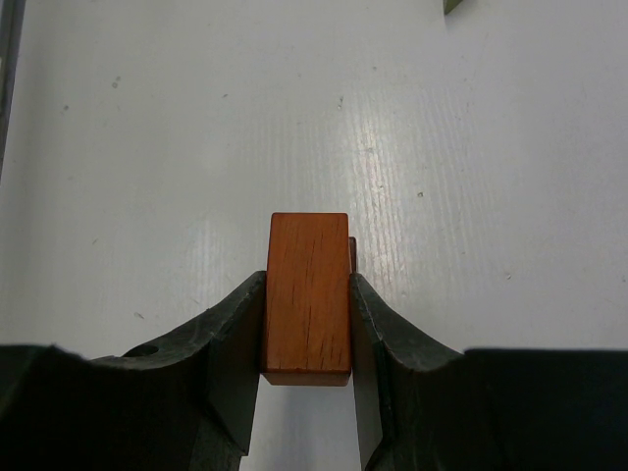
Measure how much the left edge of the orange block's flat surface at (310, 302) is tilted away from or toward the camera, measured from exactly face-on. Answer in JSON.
{"direction": "away", "degrees": 2}

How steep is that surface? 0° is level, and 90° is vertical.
17 degrees

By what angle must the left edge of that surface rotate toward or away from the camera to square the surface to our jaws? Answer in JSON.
{"turn": "none", "degrees": 0}

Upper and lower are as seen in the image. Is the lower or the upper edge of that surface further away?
upper

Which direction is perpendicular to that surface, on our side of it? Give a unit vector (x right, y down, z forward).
(-0.03, -0.47, -0.88)

